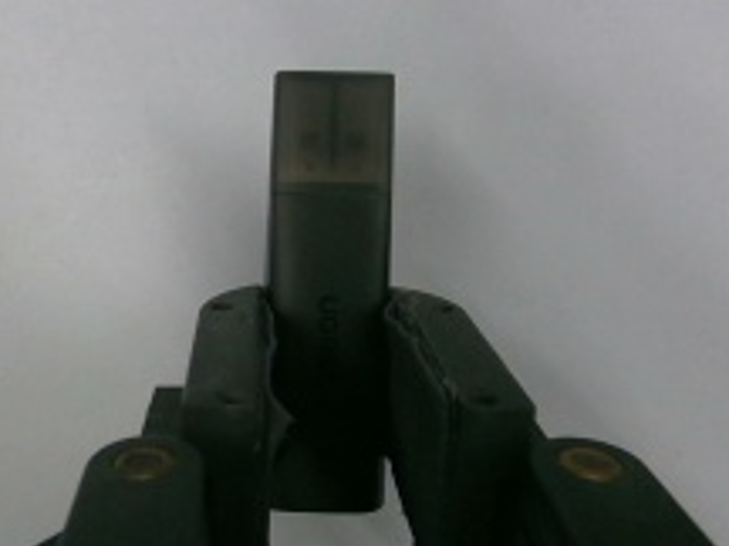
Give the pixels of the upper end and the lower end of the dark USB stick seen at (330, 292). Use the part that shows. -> (330, 71) and (330, 511)
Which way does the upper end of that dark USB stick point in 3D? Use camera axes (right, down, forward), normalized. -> (0.01, -0.99, -0.14)
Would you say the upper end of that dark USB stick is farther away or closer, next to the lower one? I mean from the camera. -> closer
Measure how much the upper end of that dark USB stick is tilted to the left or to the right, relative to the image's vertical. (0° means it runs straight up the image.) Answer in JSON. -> {"direction": "none", "degrees": 0}
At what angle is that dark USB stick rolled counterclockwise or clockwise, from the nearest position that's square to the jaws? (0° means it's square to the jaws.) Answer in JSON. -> {"direction": "CCW", "degrees": 1}
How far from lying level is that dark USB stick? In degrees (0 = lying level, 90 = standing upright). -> 13°
